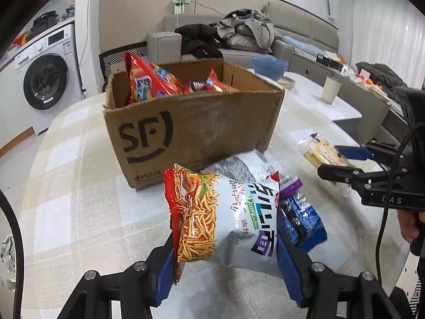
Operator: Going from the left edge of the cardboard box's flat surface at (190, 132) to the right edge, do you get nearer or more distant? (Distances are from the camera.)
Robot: more distant
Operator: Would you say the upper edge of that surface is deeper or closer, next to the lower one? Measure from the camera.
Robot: closer
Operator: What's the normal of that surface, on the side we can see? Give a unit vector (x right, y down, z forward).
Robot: [0.40, 0.62, -0.68]
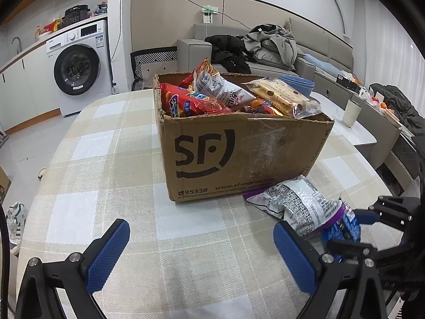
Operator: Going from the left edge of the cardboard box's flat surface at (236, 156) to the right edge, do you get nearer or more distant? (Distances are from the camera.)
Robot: more distant
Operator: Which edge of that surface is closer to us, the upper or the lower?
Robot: upper
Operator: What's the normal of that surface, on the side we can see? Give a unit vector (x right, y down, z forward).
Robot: [0.23, 0.65, -0.72]
